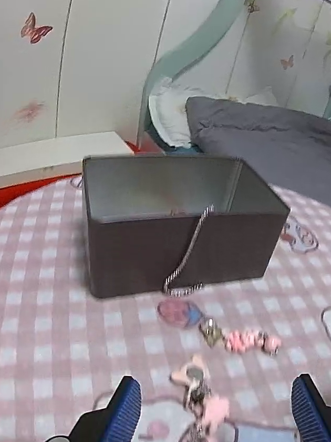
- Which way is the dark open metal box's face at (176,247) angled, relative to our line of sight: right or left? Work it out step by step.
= Normal (right, down, forward): x=0.26, y=0.57, z=-0.78
Result: Right.
